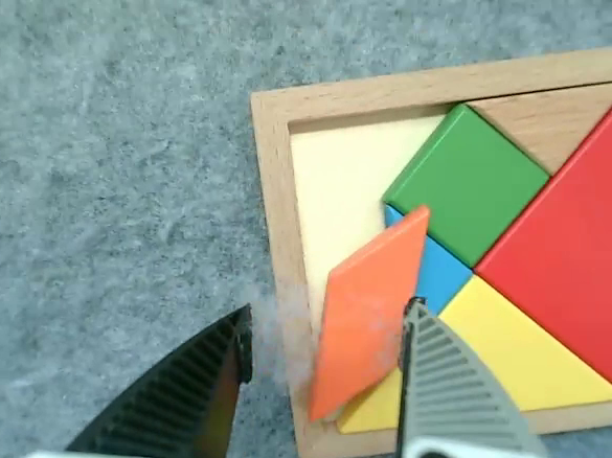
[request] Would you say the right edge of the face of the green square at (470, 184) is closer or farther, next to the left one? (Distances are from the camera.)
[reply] Farther.
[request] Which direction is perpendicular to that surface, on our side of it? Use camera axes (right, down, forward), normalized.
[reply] (0.08, 0.14, -0.99)
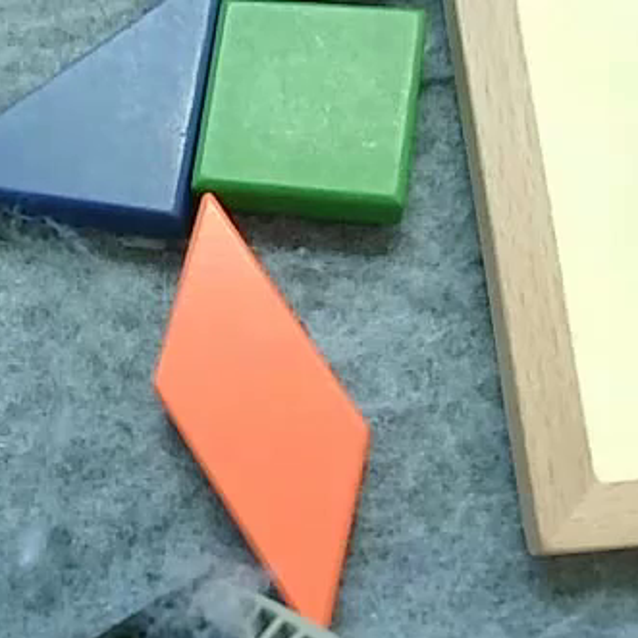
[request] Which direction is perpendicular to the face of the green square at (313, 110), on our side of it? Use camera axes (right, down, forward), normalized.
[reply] (0.02, -0.31, -0.95)
